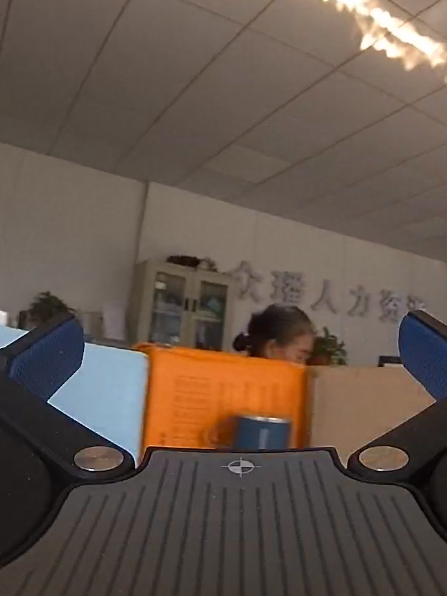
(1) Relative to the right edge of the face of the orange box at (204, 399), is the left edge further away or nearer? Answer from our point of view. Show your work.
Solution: Normal (right, down, forward): x=0.41, y=-0.14, z=-0.90
Result: Nearer.
